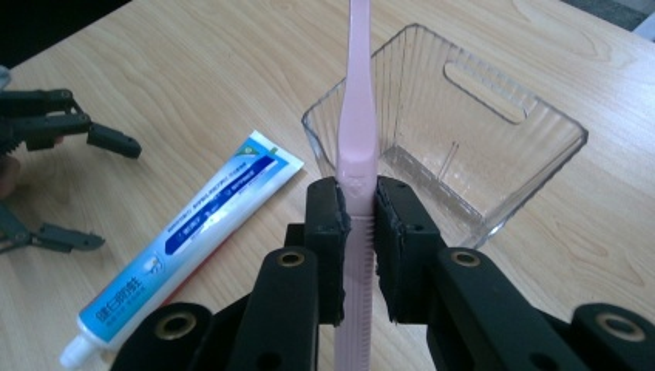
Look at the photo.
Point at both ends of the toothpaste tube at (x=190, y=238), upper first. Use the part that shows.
(x=281, y=142) and (x=66, y=367)
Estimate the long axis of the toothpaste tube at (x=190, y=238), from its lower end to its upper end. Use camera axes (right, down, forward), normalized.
[0.57, -0.71, 0.41]
